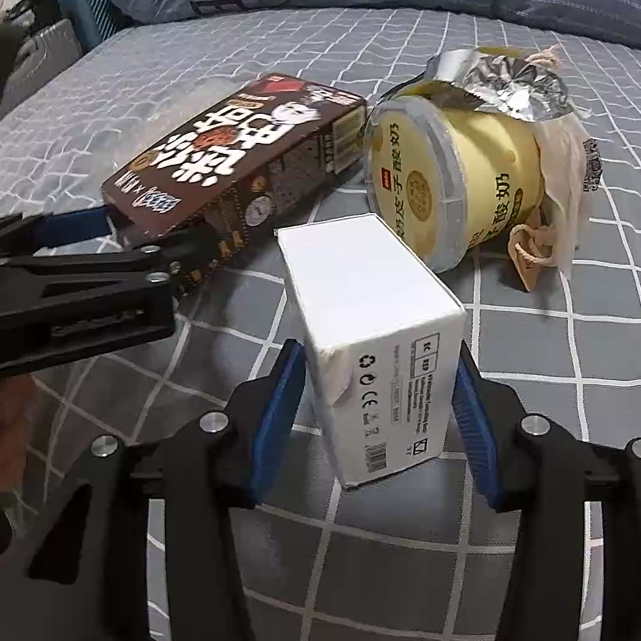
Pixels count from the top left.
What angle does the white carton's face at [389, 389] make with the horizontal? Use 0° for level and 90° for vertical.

69 degrees

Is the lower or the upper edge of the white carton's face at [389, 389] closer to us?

upper

